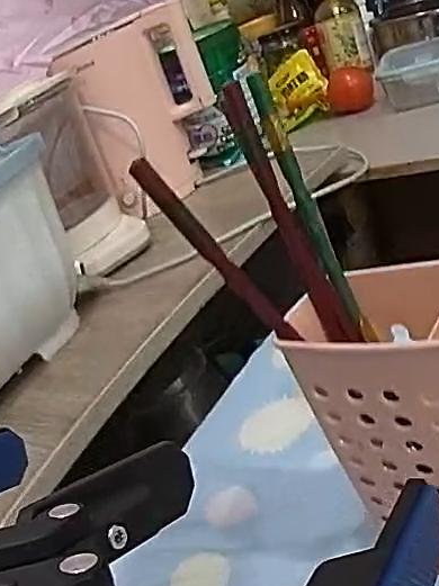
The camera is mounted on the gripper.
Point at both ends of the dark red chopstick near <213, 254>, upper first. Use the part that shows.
<132, 161> and <298, 344>
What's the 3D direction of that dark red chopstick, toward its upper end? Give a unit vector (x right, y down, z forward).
[-0.67, -0.66, -0.33]
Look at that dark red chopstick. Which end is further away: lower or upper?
lower
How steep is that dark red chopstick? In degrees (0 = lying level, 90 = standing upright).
73 deg
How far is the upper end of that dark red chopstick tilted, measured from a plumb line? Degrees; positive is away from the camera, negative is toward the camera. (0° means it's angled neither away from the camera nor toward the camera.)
0
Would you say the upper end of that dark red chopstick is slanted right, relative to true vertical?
no
